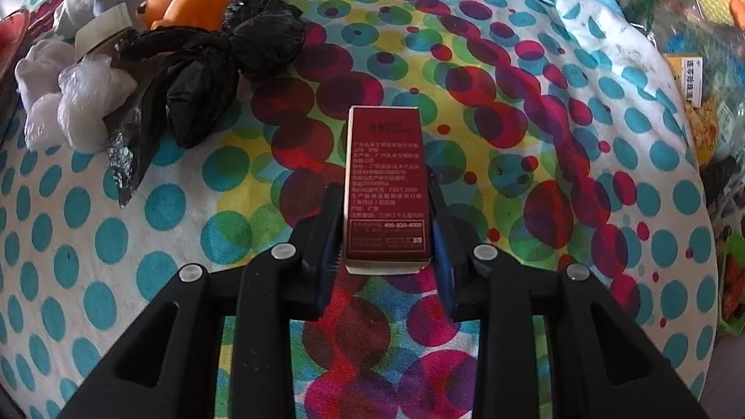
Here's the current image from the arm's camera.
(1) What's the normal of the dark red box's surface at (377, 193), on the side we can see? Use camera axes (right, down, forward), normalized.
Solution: [-0.08, -0.34, -0.94]
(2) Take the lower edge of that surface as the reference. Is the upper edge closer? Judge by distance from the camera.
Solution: Nope
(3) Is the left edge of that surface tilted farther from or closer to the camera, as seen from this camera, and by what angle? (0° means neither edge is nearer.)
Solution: Farther by 4°
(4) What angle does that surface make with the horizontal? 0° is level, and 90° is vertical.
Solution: 8°
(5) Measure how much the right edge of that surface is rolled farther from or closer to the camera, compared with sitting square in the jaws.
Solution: Closer by 3°
